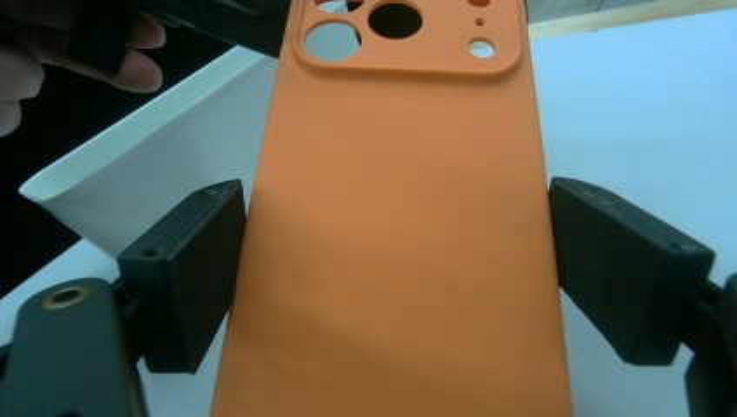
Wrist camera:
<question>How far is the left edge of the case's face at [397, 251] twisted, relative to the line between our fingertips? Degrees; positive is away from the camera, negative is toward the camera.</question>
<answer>2</answer>
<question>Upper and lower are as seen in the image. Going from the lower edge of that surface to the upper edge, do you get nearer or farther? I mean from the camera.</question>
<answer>Farther.</answer>
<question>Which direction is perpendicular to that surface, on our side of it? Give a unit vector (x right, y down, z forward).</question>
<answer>(-0.03, -0.30, -0.95)</answer>
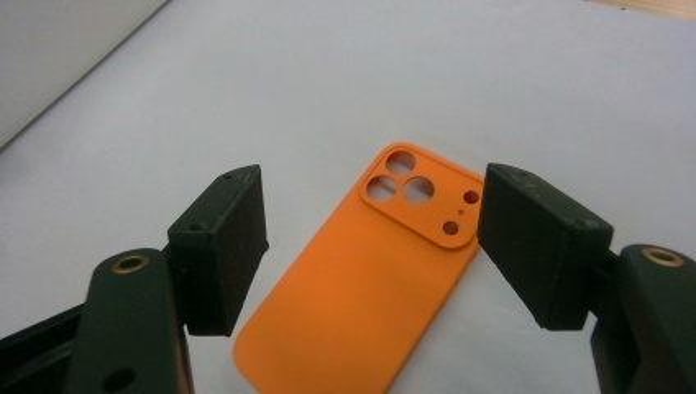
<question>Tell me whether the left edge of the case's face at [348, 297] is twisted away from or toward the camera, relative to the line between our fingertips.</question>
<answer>Away.</answer>
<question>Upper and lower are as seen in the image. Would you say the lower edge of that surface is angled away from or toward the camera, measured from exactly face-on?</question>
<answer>Toward.</answer>
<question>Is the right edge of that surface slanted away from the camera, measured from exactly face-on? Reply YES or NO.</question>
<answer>NO</answer>
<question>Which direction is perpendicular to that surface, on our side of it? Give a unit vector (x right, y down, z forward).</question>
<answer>(-0.21, -0.44, -0.88)</answer>
